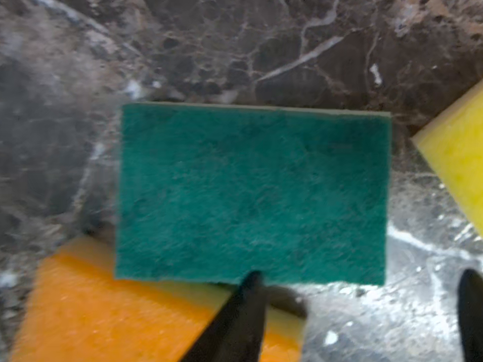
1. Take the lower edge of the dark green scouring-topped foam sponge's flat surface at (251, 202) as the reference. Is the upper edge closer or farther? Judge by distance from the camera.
Closer.
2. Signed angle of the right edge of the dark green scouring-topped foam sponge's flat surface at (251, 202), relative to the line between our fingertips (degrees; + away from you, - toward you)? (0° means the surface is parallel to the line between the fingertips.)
0
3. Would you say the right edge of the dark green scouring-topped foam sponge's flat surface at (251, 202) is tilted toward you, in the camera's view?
Yes.
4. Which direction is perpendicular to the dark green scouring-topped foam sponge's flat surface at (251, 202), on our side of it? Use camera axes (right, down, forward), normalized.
[-0.30, 0.26, -0.92]
